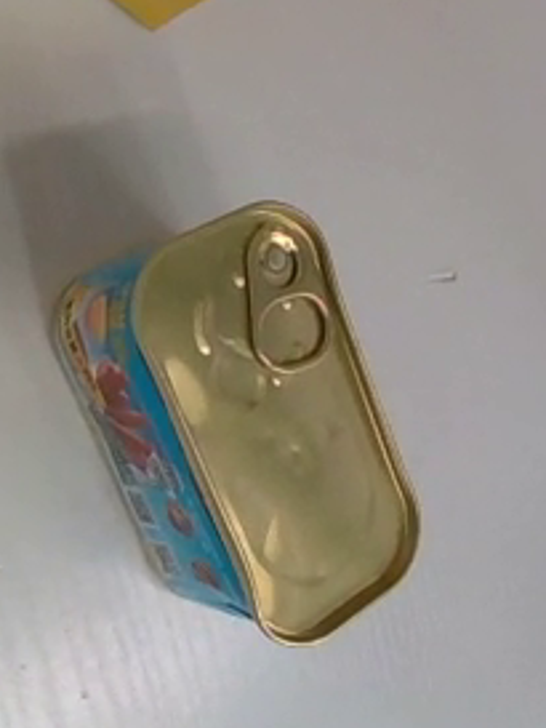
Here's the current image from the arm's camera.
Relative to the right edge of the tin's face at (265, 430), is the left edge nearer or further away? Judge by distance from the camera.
nearer
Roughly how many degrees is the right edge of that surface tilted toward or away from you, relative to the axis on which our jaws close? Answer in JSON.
{"direction": "away", "degrees": 35}
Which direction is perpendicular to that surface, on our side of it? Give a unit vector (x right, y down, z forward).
x=0.56, y=-0.03, z=-0.83
